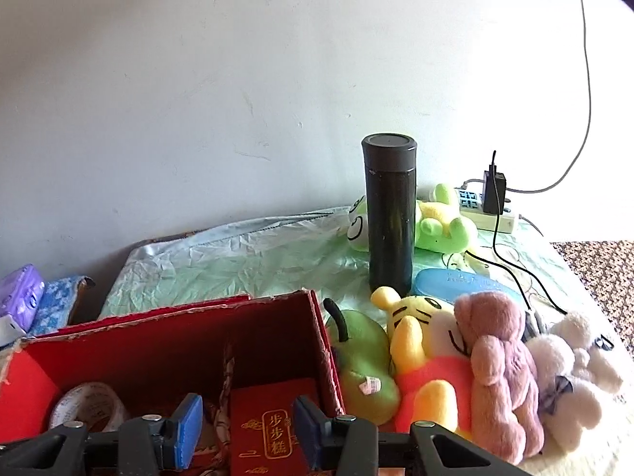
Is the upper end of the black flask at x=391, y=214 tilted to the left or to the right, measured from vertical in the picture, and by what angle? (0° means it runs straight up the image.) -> 0°.
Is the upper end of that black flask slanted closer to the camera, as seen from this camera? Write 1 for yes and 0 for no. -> 1
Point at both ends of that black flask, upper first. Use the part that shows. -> x=389, y=133 and x=388, y=295
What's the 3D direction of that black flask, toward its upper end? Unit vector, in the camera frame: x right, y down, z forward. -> [-0.09, -0.85, -0.53]
